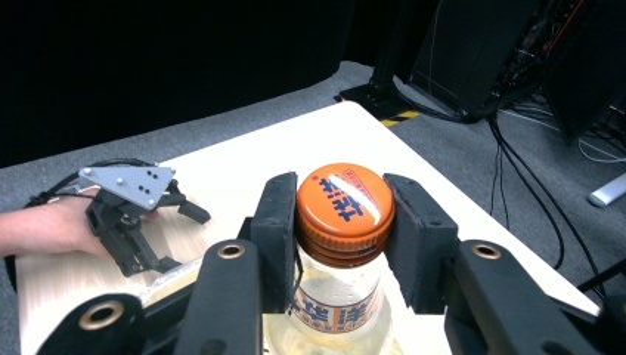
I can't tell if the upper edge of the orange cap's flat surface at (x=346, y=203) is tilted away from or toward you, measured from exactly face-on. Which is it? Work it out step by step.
Normal (right, down, forward): (0.00, -0.71, -0.70)
Result: away from me

